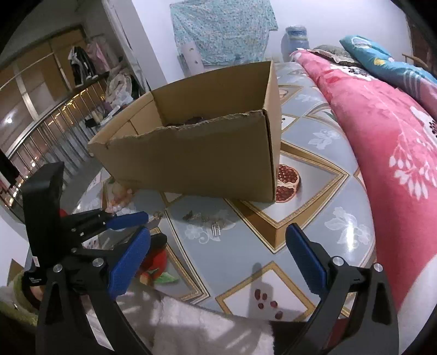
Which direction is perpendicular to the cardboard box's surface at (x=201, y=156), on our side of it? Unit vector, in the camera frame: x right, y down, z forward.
x=-0.29, y=0.76, z=-0.58

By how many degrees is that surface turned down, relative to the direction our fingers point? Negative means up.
39

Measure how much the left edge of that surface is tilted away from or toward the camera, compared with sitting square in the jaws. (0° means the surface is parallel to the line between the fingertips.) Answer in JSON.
{"direction": "away", "degrees": 17}

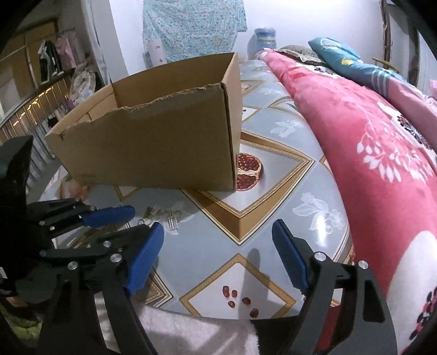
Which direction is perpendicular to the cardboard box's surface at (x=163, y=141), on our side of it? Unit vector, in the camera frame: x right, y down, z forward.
x=-0.13, y=0.76, z=-0.63

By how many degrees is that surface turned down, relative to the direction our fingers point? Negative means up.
37

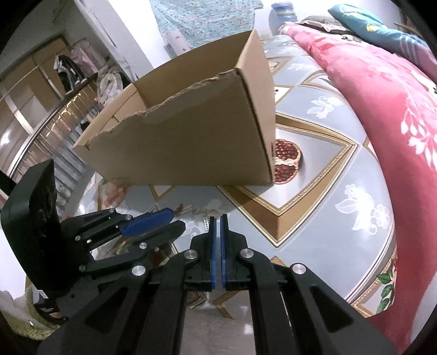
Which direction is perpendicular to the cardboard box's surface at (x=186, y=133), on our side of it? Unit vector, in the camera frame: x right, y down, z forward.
x=-0.22, y=0.84, z=-0.50

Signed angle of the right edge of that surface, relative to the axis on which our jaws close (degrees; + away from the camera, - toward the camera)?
-13

